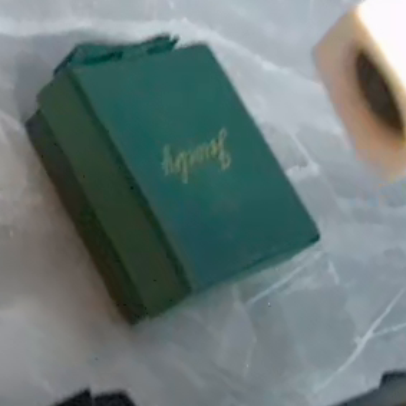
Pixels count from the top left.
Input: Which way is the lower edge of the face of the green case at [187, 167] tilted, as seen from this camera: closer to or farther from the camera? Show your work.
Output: Normal (right, down, forward): x=0.66, y=-0.47, z=-0.58
Result: Closer.
